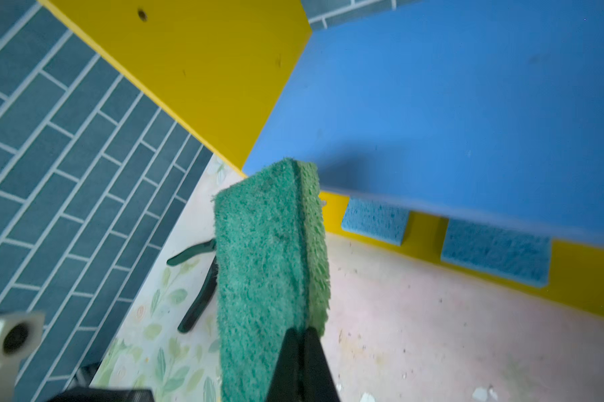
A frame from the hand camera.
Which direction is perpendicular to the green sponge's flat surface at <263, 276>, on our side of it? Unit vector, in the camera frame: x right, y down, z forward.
(-0.59, -0.29, -0.75)
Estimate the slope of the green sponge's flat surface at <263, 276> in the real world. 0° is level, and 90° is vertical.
12 degrees.
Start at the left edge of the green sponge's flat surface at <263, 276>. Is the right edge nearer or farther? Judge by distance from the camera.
Nearer.
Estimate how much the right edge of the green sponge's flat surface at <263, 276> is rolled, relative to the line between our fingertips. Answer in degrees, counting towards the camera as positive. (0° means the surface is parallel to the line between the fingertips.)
38
